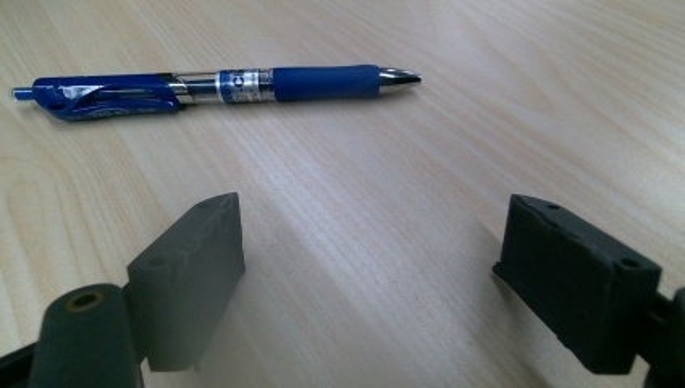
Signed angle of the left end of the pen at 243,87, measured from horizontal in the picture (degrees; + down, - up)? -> 3
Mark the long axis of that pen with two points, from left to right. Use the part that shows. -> 13,99 and 420,78
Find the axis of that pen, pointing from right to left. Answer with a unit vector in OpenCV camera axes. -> x=-1.00, y=0.06, z=-0.03
